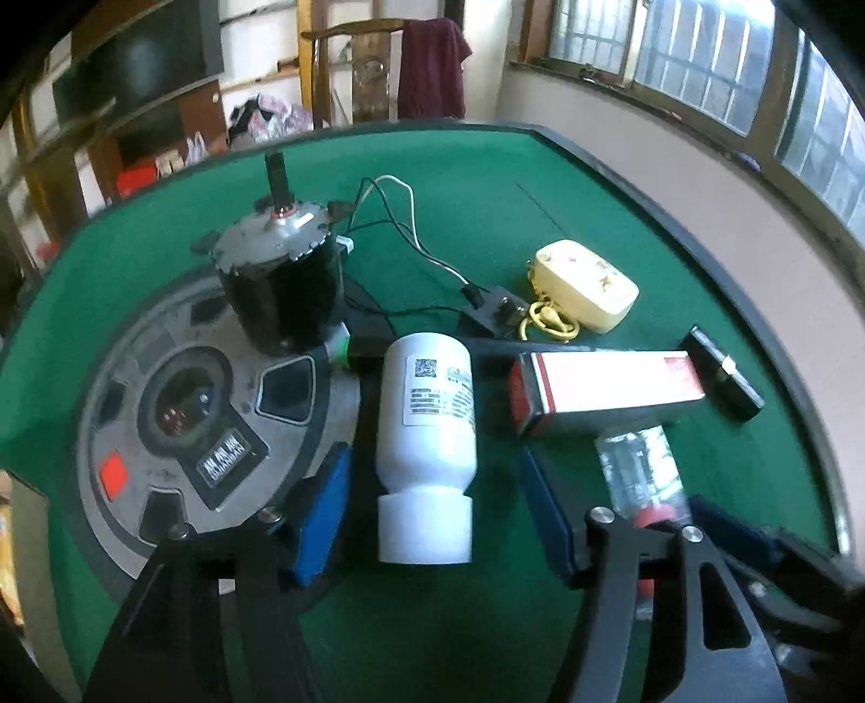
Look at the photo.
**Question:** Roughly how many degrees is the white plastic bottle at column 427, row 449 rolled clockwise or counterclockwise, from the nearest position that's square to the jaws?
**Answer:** 0°

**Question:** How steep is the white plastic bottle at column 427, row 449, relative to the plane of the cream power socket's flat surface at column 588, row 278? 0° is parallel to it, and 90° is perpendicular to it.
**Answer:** 8°

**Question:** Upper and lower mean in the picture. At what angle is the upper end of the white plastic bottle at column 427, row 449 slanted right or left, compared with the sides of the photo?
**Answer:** right by 1°

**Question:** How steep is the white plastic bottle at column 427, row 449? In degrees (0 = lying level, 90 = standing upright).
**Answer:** 8°

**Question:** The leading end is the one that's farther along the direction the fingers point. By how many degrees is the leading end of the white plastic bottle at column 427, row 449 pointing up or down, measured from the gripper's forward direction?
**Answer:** up by 49°

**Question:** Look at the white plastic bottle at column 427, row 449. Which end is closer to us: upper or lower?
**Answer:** lower

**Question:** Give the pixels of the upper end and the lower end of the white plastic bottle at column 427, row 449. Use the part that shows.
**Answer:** column 428, row 332 and column 426, row 564

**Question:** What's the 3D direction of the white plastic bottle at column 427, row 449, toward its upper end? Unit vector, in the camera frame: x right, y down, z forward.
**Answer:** (0.01, -0.88, 0.48)

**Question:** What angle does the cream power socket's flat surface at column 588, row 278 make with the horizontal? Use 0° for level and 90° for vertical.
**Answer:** 2°

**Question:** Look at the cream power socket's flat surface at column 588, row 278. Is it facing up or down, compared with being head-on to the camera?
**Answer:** up

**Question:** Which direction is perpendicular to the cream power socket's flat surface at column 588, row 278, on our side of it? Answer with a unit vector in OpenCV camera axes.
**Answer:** (0.02, -0.60, -0.80)

